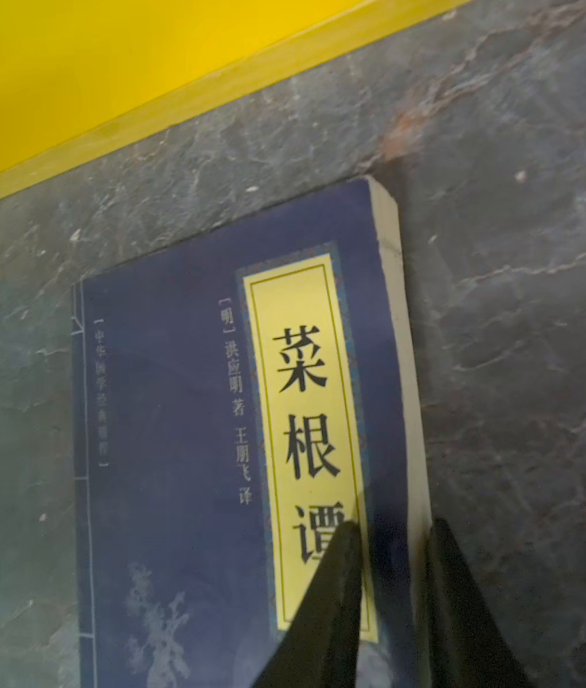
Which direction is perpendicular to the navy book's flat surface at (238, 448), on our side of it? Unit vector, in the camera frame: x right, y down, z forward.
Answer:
x=-0.62, y=-0.04, z=-0.79
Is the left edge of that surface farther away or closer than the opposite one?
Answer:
farther away
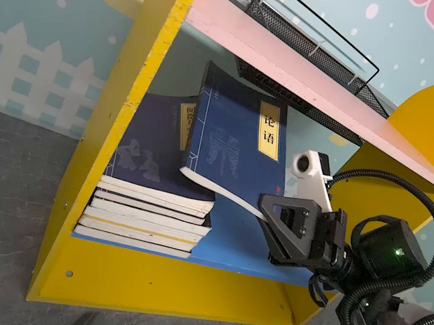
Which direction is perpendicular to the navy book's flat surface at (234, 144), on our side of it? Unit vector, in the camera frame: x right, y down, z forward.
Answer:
x=0.55, y=-0.48, z=-0.69
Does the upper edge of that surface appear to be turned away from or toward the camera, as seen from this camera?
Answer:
away
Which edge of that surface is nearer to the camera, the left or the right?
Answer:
left
